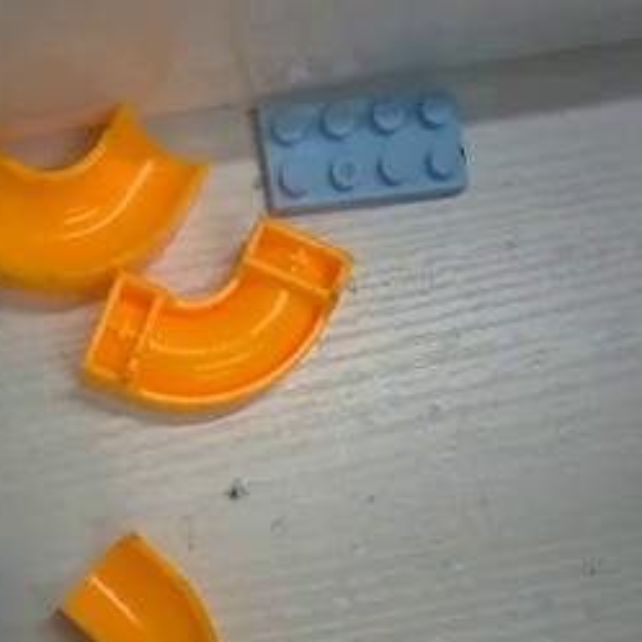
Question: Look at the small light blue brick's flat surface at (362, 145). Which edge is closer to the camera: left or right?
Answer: Left

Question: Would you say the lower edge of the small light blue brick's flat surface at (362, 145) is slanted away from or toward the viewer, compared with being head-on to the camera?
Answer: Toward

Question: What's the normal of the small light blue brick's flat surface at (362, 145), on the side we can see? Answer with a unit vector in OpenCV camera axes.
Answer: [0.23, -0.29, -0.93]

